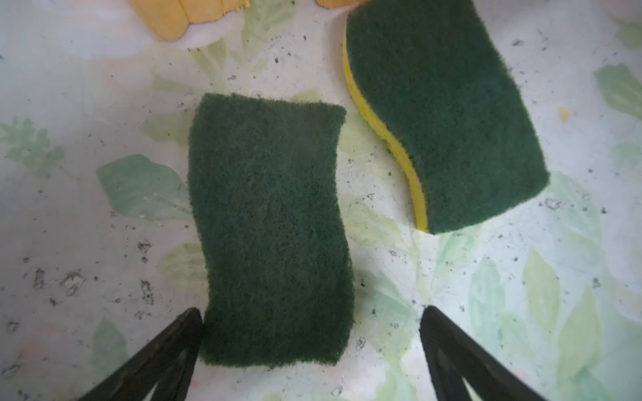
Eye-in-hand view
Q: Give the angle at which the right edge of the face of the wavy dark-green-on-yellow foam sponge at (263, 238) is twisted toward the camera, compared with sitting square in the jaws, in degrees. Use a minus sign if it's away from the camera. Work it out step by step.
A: Normal (right, down, forward): [0.10, -0.01, -0.99]
Line between the fingertips: [1.00, 0.00, 0.05]
Result: -3
